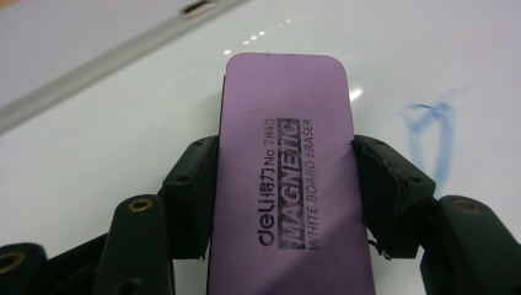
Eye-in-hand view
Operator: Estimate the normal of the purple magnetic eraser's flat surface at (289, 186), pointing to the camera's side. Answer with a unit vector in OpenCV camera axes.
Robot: [0.02, -0.38, -0.92]
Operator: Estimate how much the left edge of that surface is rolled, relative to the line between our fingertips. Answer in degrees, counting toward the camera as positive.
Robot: 1
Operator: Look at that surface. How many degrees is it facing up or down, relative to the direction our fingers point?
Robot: 40 degrees up.
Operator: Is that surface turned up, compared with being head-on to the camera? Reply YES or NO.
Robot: YES
